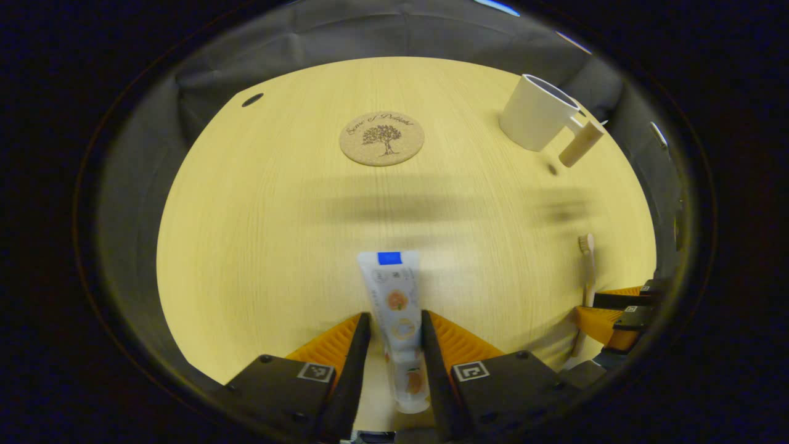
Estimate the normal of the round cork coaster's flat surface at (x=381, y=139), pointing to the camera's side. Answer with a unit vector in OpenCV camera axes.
x=-0.01, y=-0.32, z=-0.95

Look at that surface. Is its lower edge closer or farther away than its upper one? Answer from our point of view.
closer

